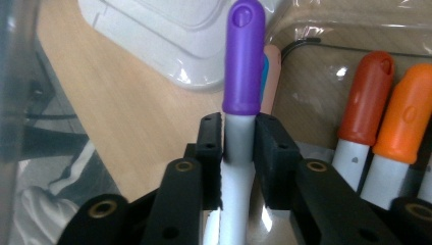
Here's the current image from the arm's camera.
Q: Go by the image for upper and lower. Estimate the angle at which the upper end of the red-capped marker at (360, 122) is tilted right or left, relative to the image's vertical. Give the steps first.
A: Ends: upper (380, 51); lower (342, 187)
Result: 15° right
